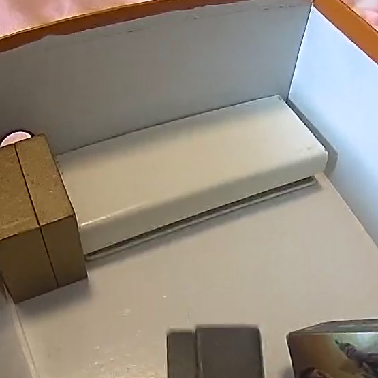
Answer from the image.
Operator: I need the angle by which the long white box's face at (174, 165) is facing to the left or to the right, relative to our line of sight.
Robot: right by 6 degrees
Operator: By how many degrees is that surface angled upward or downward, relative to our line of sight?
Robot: up by 41 degrees
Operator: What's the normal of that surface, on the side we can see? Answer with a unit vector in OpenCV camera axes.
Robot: [0.11, -0.63, -0.77]
